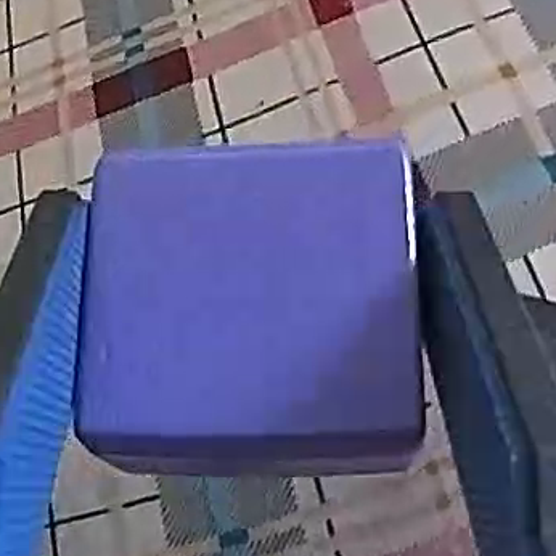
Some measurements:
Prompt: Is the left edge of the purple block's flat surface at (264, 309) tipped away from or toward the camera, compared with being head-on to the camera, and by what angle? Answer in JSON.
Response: {"direction": "away", "degrees": 4}

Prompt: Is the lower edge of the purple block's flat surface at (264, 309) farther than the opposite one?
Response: no

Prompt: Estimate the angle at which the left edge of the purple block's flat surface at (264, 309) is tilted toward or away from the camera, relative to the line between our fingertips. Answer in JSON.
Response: {"direction": "away", "degrees": 5}

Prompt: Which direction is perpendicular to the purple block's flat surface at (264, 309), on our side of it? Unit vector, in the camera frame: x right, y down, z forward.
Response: (-0.05, -0.35, -0.93)

